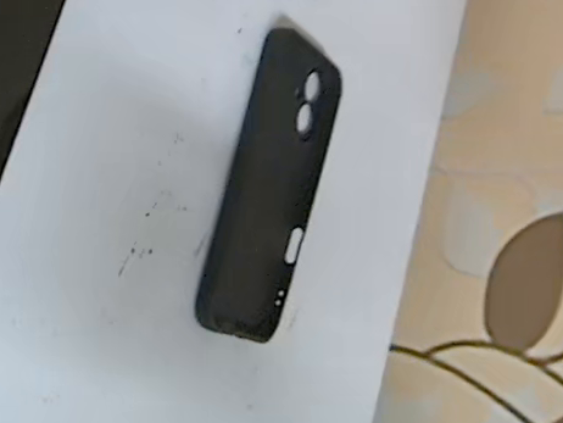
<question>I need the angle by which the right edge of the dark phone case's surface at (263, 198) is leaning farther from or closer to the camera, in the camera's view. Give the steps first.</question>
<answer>Normal (right, down, forward): [0.85, 0.16, -0.51]
Result: Farther by 58 deg.</answer>
